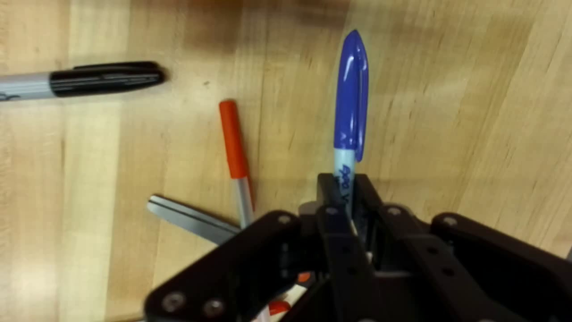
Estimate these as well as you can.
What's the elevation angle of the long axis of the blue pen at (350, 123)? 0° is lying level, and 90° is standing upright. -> 6 degrees
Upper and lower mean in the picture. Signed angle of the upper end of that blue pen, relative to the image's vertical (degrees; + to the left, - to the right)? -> -4
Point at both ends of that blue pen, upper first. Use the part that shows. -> (356, 30) and (343, 211)
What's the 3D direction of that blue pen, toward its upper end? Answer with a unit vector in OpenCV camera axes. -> x=0.04, y=-0.98, z=-0.19
